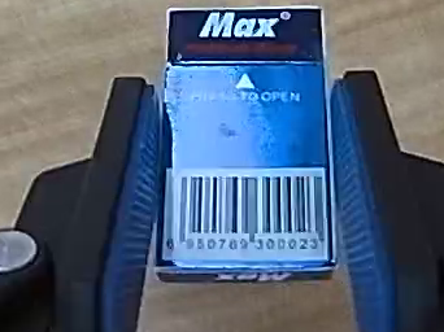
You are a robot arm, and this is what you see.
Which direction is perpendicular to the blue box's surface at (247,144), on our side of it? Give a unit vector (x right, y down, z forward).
(-0.08, -0.32, -0.94)
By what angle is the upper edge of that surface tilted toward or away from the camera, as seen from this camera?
Away from the camera by 20 degrees.
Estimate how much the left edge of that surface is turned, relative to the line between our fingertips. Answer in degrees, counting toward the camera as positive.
-4
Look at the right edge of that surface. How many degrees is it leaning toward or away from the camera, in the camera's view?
Toward the camera by 3 degrees.
